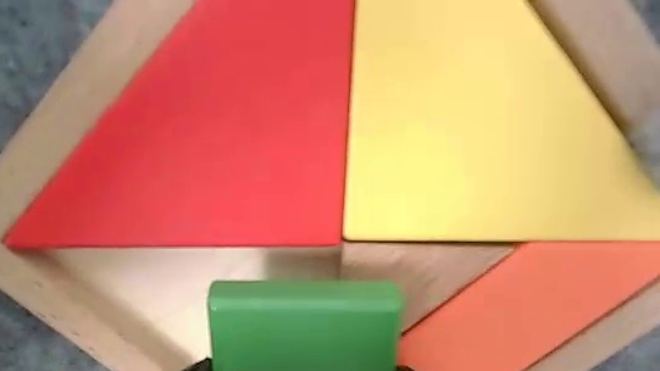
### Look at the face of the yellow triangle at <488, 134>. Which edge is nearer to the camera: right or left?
left

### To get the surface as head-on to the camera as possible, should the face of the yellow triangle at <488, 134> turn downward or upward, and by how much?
turn it 11° up

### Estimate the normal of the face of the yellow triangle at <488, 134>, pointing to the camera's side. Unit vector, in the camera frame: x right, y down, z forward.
[0.09, 0.25, -0.96]

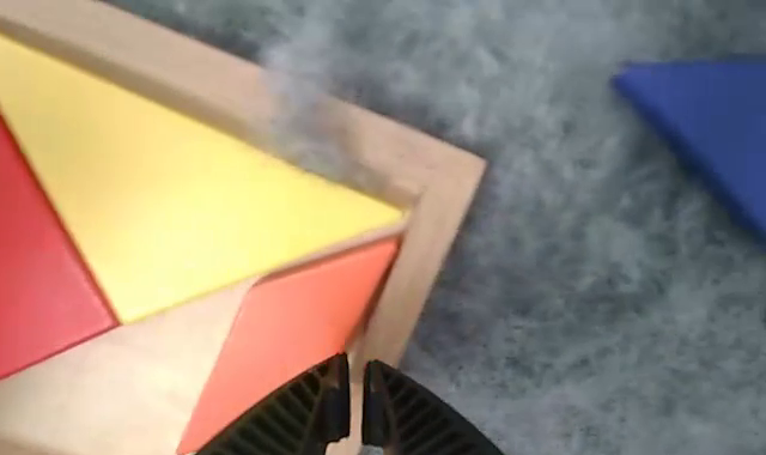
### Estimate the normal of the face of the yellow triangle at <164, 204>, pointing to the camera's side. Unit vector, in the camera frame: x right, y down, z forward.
[-0.03, 0.16, -0.99]

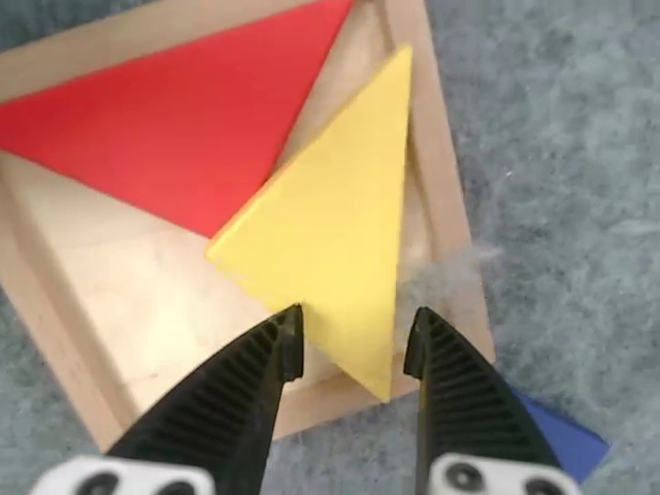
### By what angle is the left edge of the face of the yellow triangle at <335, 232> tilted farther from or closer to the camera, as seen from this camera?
10° closer

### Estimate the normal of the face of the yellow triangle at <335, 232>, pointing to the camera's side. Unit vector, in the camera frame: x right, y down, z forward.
[0.15, 0.31, -0.94]

